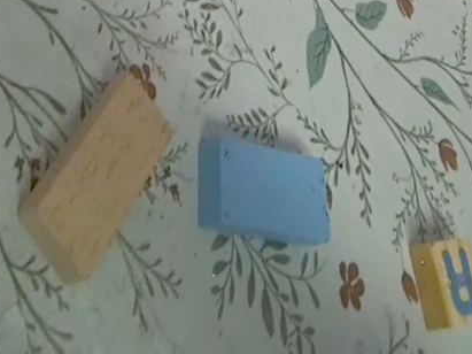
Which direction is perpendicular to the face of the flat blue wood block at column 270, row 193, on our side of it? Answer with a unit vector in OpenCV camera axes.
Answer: (0.64, -0.14, -0.76)
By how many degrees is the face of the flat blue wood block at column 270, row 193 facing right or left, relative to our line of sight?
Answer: Right by 42 deg.
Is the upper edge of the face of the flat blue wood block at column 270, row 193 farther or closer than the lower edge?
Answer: Farther.
